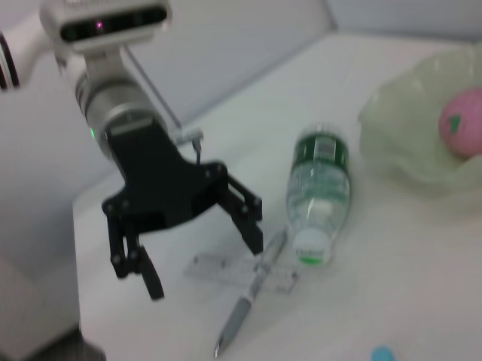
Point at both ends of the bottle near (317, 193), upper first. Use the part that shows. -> (322, 123) and (313, 264)
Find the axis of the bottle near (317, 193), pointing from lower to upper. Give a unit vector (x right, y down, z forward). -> x=0.16, y=-0.78, z=0.60
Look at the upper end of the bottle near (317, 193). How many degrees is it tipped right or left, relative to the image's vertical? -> 4 deg right
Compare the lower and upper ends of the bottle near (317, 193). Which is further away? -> upper
